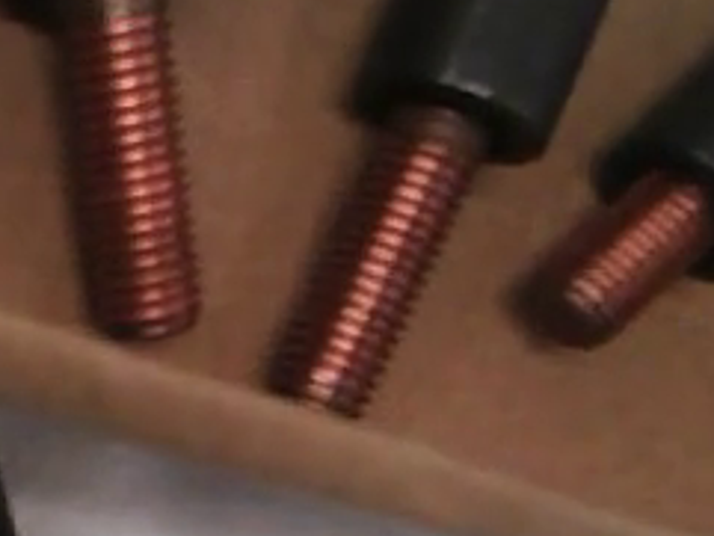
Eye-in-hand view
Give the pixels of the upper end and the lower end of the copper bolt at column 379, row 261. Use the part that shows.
column 452, row 110 and column 310, row 406
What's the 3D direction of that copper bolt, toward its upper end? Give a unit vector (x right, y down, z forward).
[0.41, -0.91, 0.11]
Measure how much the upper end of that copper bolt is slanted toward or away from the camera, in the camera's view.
7° away
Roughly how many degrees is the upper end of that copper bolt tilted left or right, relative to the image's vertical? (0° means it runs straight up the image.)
26° right
